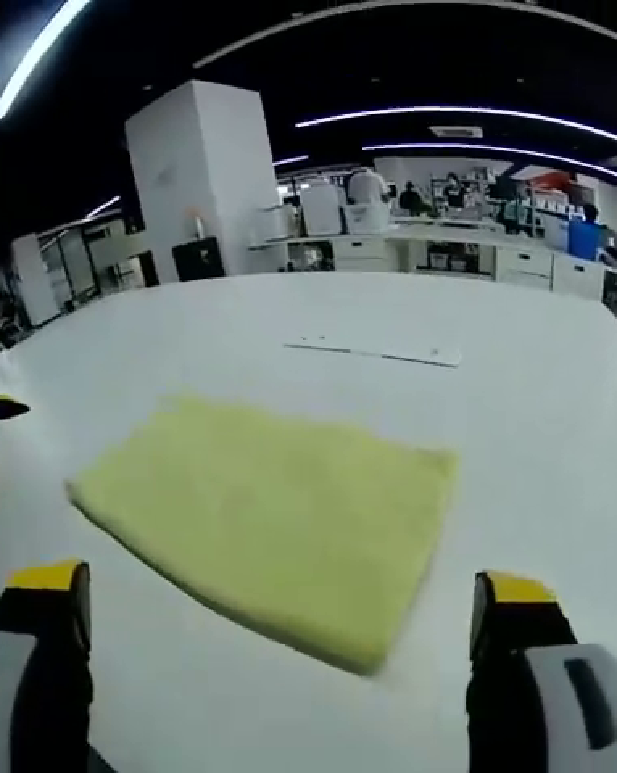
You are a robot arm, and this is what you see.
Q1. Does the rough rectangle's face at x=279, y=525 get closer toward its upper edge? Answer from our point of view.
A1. Nope.

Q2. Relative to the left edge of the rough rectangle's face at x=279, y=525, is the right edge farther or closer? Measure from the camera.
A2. Closer.

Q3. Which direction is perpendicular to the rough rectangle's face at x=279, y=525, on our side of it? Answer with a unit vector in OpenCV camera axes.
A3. (-0.11, -0.85, -0.51)

